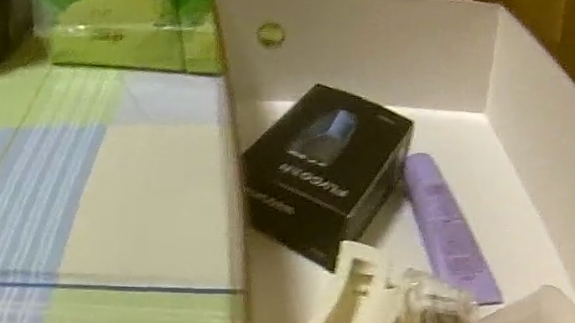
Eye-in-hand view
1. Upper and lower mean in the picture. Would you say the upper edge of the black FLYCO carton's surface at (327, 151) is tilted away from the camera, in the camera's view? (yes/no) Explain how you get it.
Normal (right, down, forward): (0.09, -0.79, -0.60)
Result: Yes
